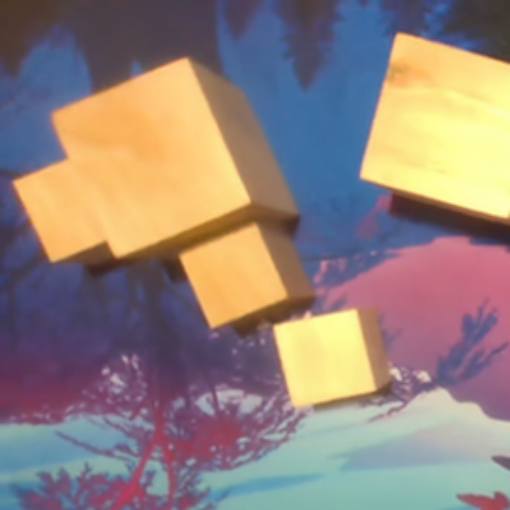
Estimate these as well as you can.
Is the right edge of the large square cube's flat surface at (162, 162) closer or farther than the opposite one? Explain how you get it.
Normal (right, down, forward): x=-0.35, y=-0.01, z=-0.94
Result: Closer

